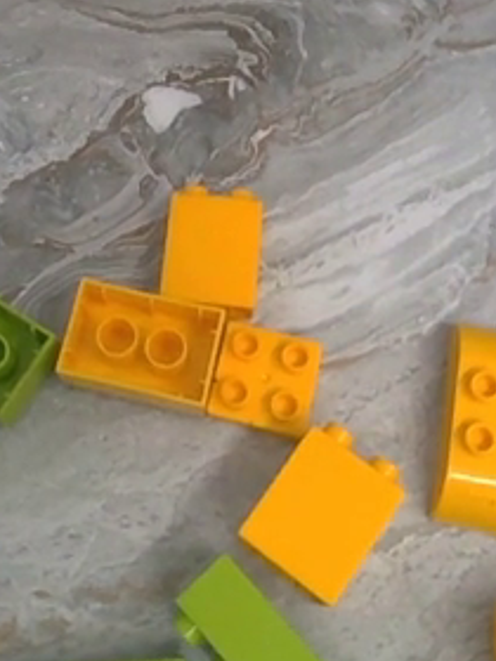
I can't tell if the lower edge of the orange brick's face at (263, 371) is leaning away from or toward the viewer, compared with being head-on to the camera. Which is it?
Toward the viewer.
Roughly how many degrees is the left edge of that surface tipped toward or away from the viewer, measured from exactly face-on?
Toward the viewer by 8°.
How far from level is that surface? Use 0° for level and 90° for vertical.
6°.
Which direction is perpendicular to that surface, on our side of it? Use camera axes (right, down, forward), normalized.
(0.13, -0.19, -0.97)
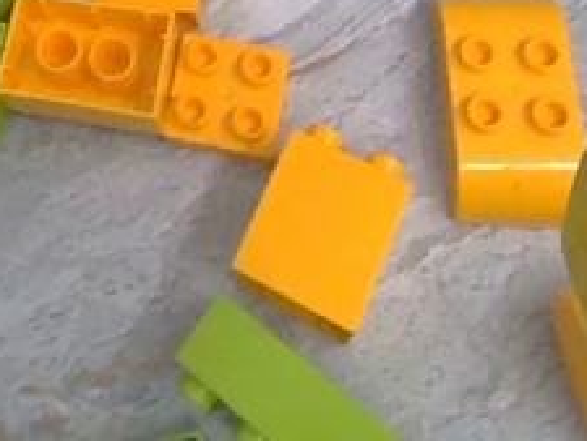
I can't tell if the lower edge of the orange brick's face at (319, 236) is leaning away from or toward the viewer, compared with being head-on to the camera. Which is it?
Toward the viewer.
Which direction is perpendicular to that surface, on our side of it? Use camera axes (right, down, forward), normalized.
(0.01, -0.17, -0.99)
